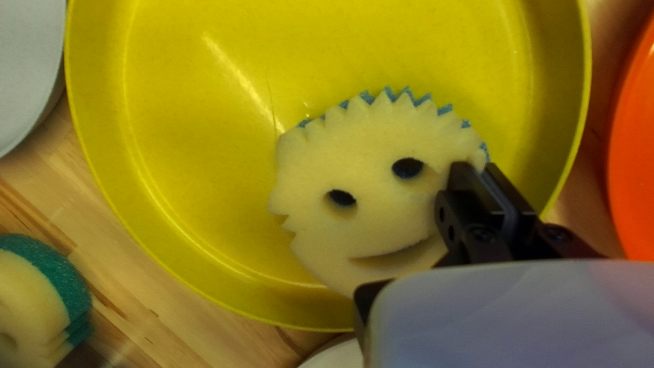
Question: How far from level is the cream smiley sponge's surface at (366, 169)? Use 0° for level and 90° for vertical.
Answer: 4 deg.

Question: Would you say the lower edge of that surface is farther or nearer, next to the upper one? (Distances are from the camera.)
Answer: Farther.

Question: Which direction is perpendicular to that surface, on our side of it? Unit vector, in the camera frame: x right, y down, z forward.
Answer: (-0.17, 0.38, -0.91)

